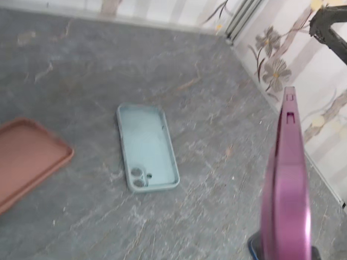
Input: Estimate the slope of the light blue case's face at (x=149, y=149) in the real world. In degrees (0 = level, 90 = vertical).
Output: 1 degree.
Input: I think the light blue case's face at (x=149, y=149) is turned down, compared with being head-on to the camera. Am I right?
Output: Nope.
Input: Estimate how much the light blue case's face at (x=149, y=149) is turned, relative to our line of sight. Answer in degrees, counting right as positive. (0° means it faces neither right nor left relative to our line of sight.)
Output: 23
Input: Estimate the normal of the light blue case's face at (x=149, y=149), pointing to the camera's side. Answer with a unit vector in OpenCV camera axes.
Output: (0.40, -0.56, -0.72)
